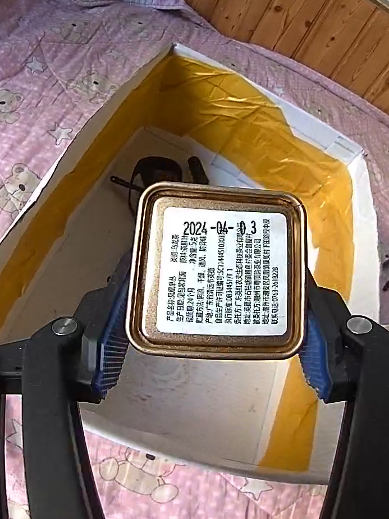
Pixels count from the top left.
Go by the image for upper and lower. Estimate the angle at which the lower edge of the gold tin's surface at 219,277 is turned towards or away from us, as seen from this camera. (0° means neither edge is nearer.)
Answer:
Towards by 6 degrees
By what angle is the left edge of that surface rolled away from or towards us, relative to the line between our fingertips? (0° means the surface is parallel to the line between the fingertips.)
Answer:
Towards by 5 degrees
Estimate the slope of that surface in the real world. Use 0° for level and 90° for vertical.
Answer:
23 degrees
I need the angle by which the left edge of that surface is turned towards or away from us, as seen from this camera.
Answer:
Towards by 8 degrees
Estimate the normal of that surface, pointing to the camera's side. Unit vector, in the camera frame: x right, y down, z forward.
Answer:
[0.06, -0.16, -0.99]
